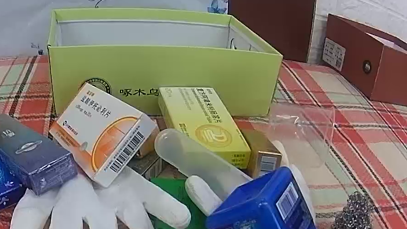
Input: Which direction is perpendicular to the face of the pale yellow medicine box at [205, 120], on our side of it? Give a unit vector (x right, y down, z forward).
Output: (0.16, -0.85, -0.50)
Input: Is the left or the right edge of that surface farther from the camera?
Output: Right
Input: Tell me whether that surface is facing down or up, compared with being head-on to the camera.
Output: Up
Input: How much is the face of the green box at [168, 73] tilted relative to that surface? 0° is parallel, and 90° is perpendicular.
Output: 89 degrees
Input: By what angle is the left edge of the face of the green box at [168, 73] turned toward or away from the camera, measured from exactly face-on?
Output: 16 degrees toward
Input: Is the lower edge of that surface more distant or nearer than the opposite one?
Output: More distant
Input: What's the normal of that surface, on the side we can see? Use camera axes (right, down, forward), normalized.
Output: (0.31, 0.54, -0.78)
